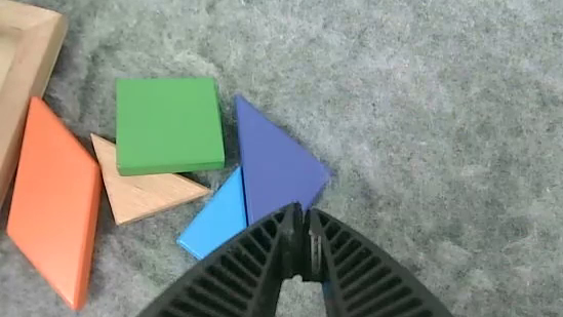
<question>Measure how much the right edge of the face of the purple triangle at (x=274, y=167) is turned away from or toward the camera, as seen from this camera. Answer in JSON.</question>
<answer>{"direction": "away", "degrees": 4}</answer>
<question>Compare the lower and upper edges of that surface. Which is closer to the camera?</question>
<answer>lower</answer>
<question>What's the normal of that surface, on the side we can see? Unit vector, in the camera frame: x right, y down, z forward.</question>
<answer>[0.08, -0.23, -0.97]</answer>
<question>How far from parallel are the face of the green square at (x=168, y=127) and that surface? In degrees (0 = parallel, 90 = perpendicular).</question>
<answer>6 deg</answer>
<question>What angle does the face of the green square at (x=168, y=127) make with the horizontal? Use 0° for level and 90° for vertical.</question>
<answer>7 deg</answer>
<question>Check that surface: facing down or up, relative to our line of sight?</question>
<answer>up</answer>
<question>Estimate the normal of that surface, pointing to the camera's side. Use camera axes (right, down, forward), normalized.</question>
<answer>[0.11, -0.33, -0.94]</answer>
